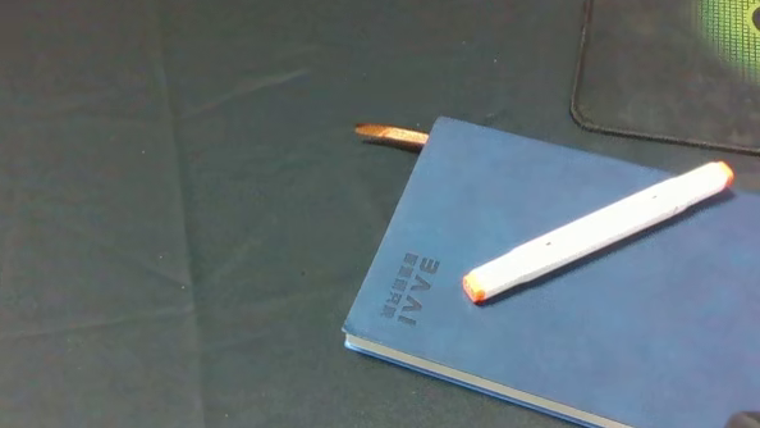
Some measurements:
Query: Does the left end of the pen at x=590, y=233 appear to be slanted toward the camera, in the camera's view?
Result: yes
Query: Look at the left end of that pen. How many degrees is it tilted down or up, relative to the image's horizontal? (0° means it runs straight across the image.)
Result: 24 deg down
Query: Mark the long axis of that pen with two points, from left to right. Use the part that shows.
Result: x=464, y=290 and x=730, y=169
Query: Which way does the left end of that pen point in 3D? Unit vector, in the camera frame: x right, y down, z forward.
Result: (-0.89, 0.38, -0.24)
